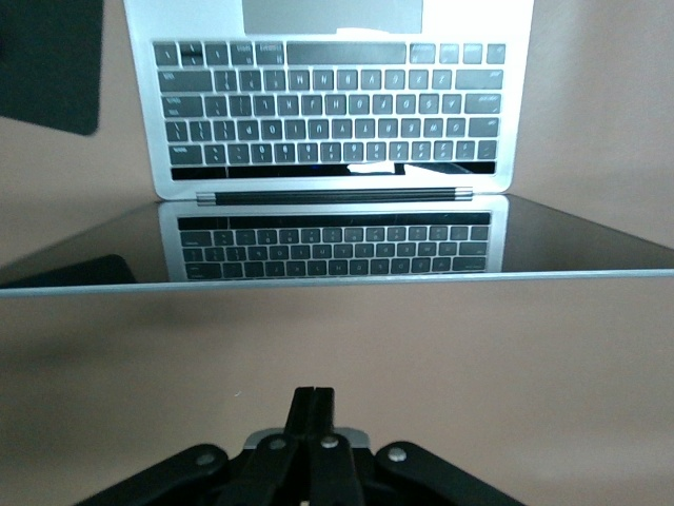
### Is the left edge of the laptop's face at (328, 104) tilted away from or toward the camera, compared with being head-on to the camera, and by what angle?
toward by 2°

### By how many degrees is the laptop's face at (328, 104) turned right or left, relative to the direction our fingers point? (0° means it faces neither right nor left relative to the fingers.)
right by 4°

